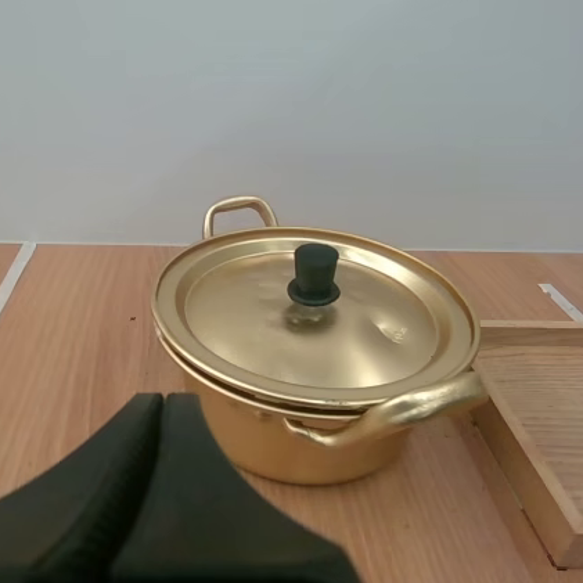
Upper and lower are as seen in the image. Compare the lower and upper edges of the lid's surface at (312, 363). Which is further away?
the upper edge

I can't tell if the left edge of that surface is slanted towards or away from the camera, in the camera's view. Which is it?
towards the camera

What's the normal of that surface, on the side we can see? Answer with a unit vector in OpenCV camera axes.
(0.08, -0.86, -0.50)

